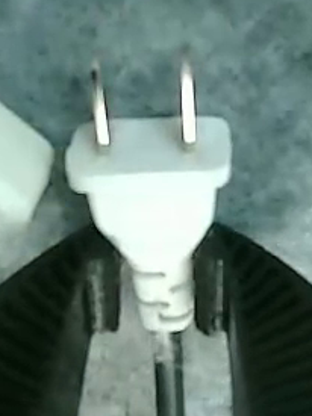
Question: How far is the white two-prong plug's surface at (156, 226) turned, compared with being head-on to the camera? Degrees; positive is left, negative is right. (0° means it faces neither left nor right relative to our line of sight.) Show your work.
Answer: Normal (right, down, forward): (0.00, 0.70, -0.71)
Result: 0

